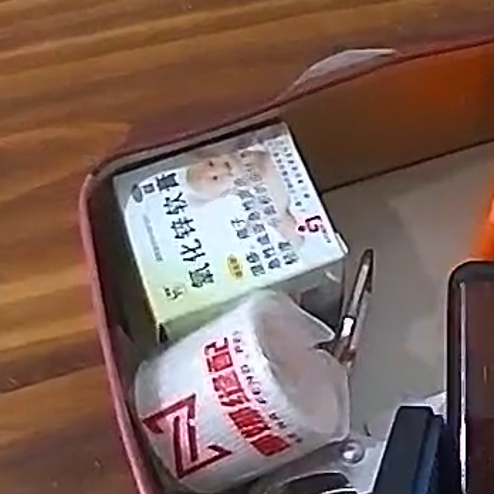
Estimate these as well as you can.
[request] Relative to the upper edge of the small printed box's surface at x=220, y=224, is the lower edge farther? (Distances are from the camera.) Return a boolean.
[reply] false
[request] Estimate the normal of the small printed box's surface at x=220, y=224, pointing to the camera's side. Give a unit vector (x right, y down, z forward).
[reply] (-0.05, -0.46, -0.89)
